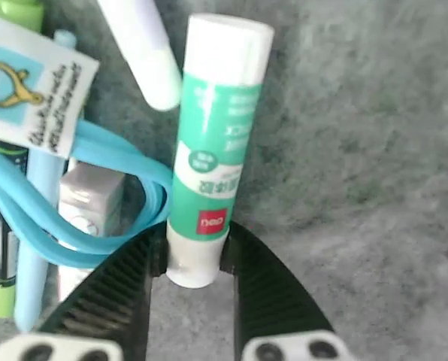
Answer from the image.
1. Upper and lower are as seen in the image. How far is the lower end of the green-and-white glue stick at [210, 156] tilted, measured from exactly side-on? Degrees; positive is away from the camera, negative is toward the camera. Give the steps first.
Ends: lower [188, 287]; upper [232, 16]
Axis, upper to lower (right, down, forward): (-0.16, 0.83, 0.53)
Result: 33
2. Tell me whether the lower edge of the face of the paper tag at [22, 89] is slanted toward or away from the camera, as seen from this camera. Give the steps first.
Normal (right, down, forward): (0.51, -0.11, -0.85)
Result: toward the camera
